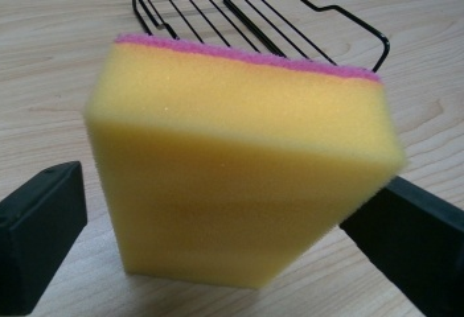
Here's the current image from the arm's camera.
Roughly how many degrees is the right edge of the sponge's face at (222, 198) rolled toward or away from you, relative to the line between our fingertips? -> Toward me by 6 degrees.
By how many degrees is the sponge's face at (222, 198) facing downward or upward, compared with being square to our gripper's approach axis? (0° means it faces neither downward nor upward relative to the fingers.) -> Downward by 34 degrees.
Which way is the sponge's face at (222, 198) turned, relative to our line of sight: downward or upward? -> Downward.
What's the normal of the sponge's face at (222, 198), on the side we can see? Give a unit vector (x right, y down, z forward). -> (0.00, 0.78, -0.63)
